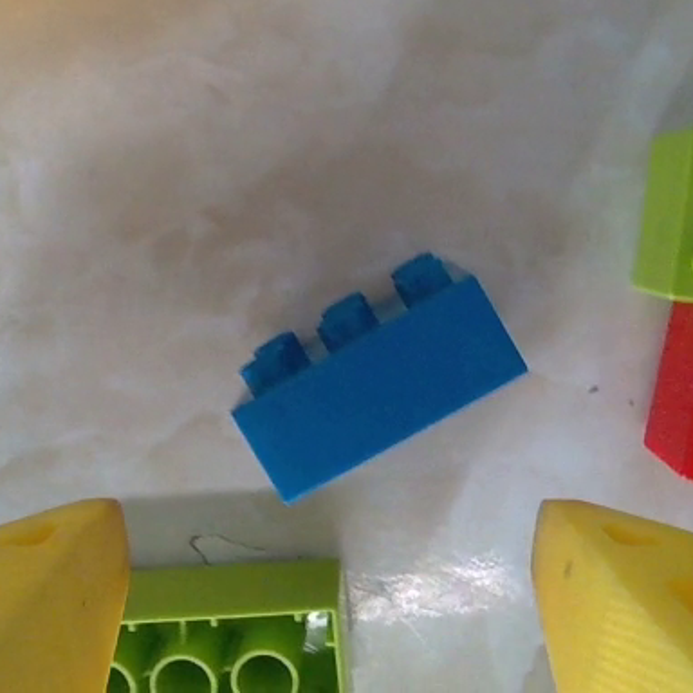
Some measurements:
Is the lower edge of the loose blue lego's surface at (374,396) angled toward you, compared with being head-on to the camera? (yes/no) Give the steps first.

Normal (right, down, forward): x=-0.01, y=0.21, z=-0.98
Result: no

